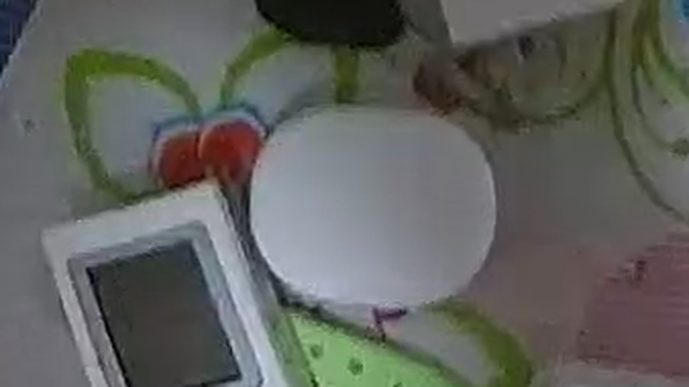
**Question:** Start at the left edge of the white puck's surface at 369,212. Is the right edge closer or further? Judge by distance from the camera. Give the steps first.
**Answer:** Normal (right, down, forward): [-0.19, 0.03, -0.98]
Result: closer

